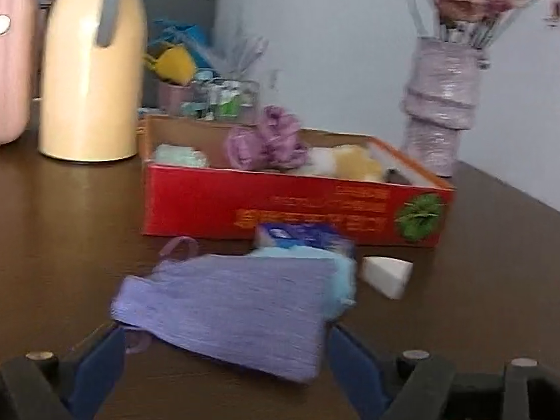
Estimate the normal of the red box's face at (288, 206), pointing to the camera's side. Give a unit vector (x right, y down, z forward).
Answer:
(0.25, 0.42, -0.87)
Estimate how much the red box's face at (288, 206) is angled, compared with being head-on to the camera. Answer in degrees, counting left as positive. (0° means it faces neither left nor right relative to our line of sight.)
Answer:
-17
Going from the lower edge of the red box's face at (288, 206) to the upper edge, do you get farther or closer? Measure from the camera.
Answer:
Closer.
